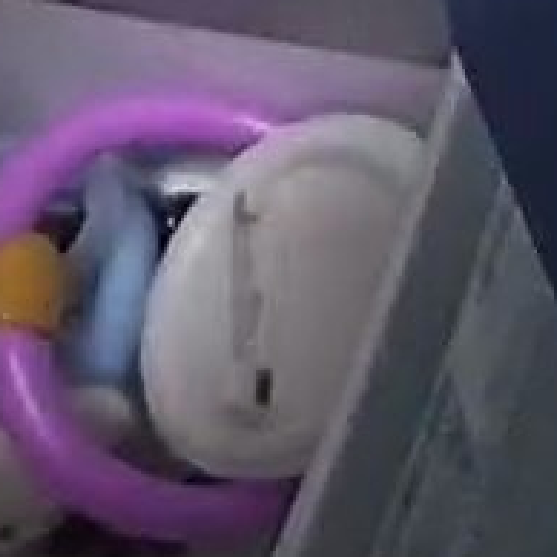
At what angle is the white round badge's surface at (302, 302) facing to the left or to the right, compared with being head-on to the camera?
To the left by 13°.
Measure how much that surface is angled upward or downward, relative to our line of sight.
Upward by 20°.
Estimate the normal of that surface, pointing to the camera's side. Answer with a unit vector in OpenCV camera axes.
(-0.23, -0.35, -0.91)
